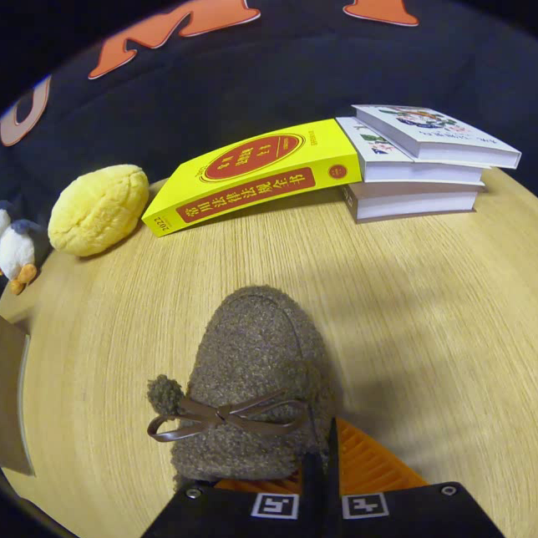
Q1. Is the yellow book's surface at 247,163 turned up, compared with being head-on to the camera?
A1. Yes

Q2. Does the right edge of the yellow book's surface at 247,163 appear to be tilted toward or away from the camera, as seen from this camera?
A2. Toward

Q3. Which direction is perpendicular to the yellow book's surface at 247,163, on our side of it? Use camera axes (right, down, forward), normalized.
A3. [-0.37, -0.60, -0.71]

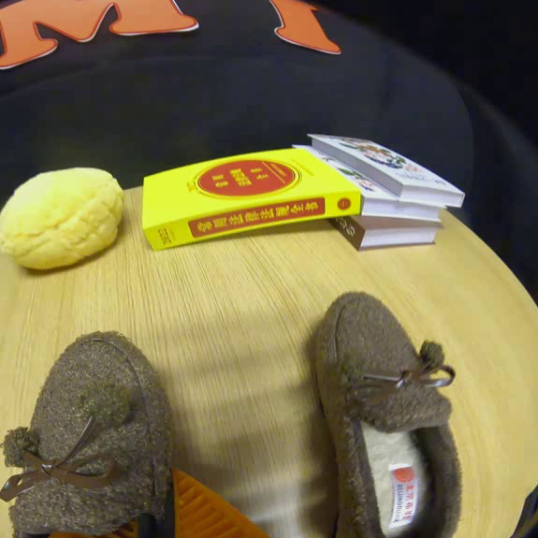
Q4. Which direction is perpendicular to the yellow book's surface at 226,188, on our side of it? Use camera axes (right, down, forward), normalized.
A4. [-0.05, -0.69, -0.72]

